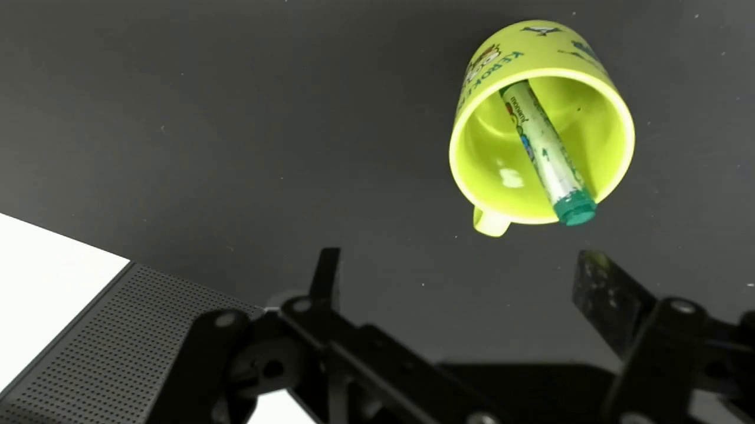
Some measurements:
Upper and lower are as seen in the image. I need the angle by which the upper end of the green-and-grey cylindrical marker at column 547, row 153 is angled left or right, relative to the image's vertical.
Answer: left by 26 degrees
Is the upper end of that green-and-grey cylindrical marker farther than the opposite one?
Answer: yes
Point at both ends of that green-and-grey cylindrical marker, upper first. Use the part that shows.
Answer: column 513, row 82 and column 580, row 223
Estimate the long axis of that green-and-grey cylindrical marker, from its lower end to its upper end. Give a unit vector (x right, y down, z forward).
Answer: x=-0.20, y=-0.86, z=0.46
